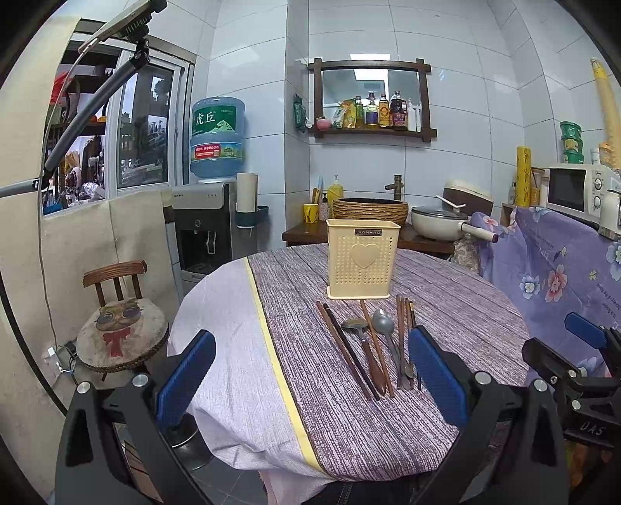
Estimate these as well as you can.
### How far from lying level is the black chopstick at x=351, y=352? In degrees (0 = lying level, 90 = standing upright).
1 deg

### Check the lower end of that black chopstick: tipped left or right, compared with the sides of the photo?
right

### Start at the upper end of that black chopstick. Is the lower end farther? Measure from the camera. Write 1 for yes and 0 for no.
0

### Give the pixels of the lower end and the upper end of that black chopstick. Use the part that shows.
x=378, y=400 and x=324, y=303

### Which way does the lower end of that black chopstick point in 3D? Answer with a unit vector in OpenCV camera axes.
x=0.22, y=0.30, z=-0.93

